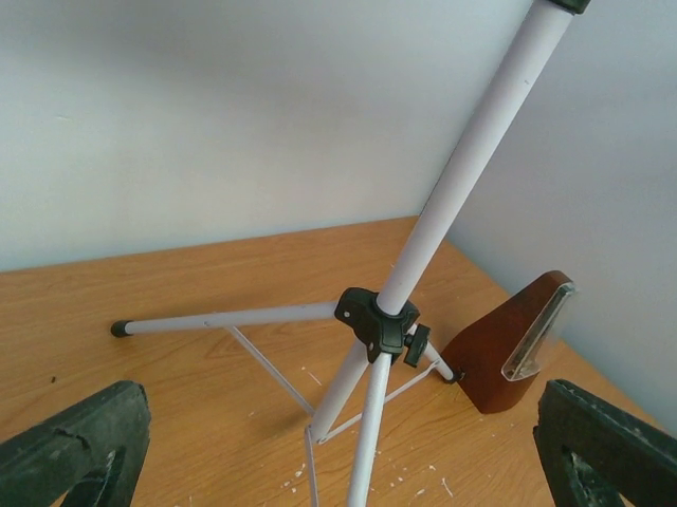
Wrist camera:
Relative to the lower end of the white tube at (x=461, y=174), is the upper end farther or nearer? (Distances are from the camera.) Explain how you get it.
Ends: upper (x=555, y=2); lower (x=385, y=312)
Axis, lower to upper (right, down, forward): (0.32, -0.77, -0.56)
Result: Nearer.
